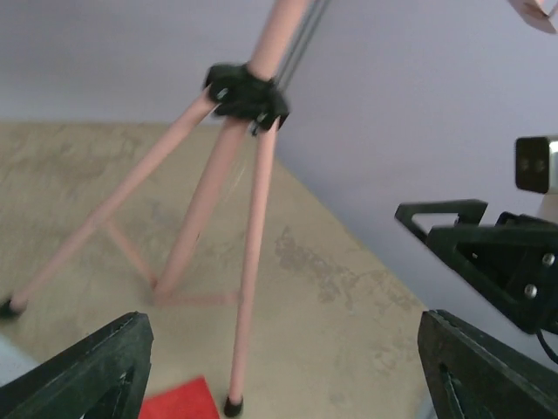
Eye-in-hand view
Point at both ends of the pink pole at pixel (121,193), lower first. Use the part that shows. (11,309) and (212,97)
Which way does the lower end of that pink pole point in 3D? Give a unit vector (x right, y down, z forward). (-0.73, 0.61, 0.30)
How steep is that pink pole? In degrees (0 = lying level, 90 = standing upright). 67 deg
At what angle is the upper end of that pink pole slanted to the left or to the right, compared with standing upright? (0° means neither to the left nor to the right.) Right by 23 deg
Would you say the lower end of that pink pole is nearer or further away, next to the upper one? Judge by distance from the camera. Further away
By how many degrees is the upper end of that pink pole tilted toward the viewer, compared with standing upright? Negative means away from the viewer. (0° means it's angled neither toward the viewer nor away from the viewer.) -2
